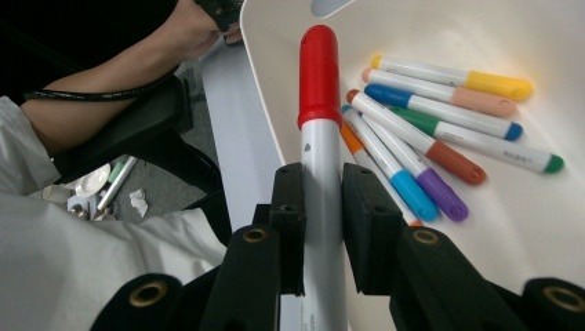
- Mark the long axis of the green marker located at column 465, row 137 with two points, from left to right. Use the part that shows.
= column 390, row 110 and column 560, row 170
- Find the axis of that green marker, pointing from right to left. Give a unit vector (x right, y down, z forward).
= [-0.83, -0.40, 0.38]
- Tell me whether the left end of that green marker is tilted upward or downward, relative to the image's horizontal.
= Upward
